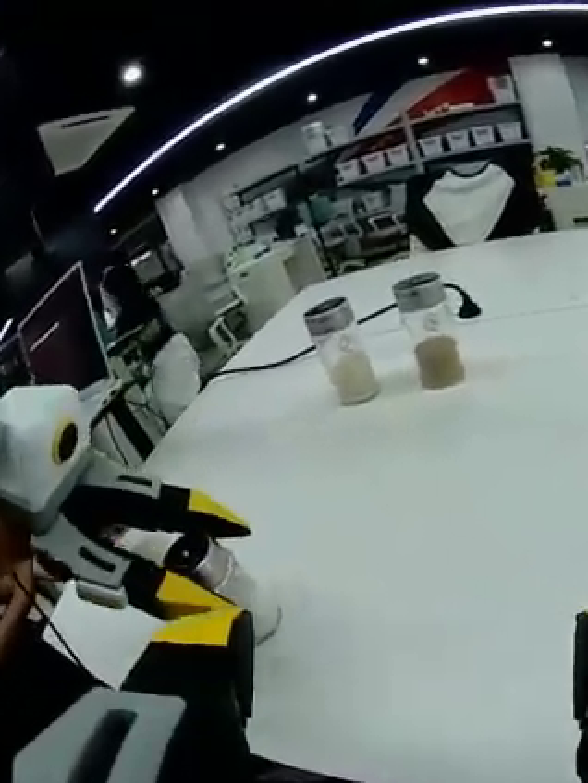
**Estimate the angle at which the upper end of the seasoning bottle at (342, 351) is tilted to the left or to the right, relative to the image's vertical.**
23° to the left

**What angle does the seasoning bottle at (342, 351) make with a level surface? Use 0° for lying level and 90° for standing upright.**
88°

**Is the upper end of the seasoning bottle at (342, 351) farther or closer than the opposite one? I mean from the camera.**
Closer

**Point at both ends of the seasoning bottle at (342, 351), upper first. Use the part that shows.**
(321, 302) and (364, 401)

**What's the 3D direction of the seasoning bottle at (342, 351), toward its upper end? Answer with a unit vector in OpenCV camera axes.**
x=-0.44, y=-0.82, z=-0.36

